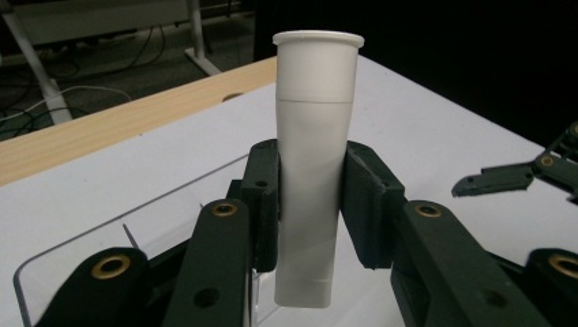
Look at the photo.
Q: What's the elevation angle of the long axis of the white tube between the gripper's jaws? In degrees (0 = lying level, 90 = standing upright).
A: 55°
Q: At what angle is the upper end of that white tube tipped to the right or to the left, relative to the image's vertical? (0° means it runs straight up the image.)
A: 4° right
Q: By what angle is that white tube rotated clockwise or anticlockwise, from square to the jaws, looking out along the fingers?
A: 3° clockwise
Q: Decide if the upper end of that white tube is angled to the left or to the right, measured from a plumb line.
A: Left
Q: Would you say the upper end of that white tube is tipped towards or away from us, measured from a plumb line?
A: Away
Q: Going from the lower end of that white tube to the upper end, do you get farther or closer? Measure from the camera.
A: Closer
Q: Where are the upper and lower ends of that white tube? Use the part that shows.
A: column 321, row 30 and column 301, row 307
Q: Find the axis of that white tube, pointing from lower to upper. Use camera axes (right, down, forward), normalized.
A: (0.06, -0.98, -0.20)
